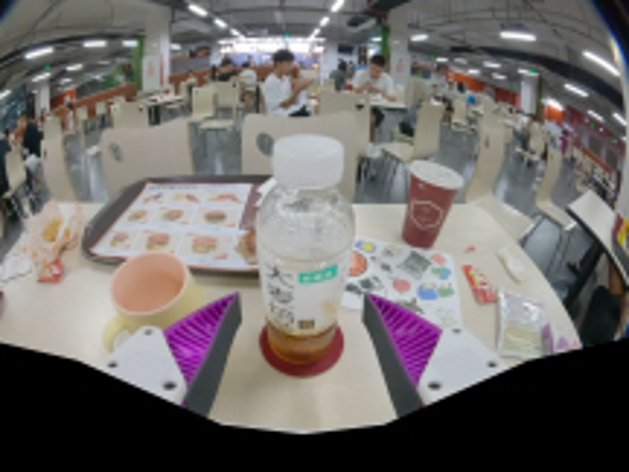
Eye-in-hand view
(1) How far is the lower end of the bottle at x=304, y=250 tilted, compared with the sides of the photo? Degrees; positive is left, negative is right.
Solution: 2
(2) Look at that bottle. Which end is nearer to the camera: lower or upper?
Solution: upper
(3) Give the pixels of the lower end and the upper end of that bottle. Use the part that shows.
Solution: x=300, y=363 and x=308, y=135
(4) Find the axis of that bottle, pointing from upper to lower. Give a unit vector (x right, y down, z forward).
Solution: x=-0.05, y=0.87, z=0.49
